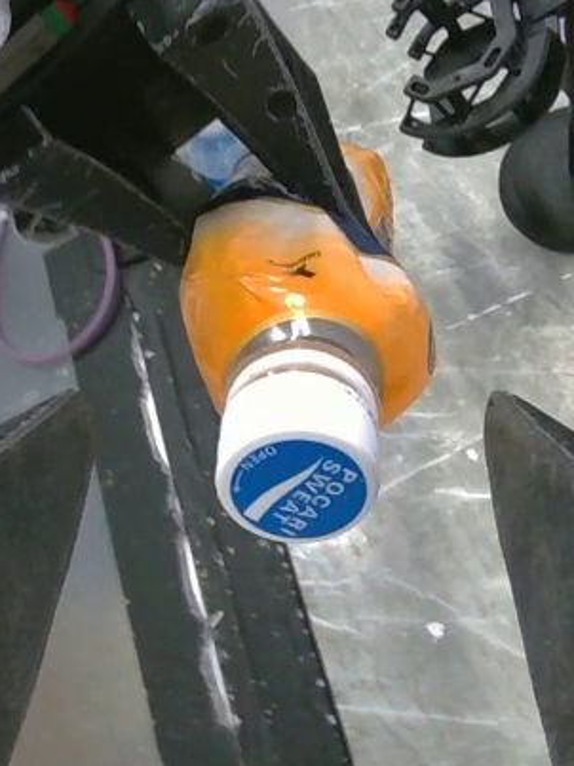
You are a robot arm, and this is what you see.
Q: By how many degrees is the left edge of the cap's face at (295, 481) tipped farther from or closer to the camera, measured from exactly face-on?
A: 2° farther from the camera
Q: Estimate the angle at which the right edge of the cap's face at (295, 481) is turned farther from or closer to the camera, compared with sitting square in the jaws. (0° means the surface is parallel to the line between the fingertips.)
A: 0°
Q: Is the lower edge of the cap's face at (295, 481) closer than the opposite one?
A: no
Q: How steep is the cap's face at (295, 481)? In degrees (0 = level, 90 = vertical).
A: 51°
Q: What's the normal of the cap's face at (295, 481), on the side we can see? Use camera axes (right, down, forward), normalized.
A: x=-0.04, y=0.55, z=-0.83
